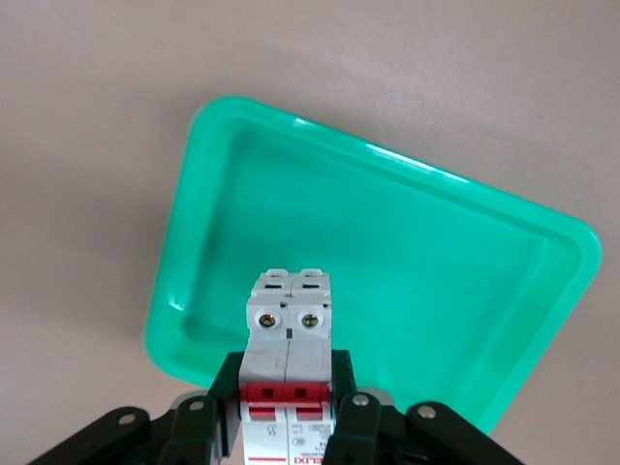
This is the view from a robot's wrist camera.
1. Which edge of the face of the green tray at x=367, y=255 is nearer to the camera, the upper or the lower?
upper
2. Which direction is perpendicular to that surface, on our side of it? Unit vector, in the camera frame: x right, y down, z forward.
[-0.10, 0.31, -0.95]
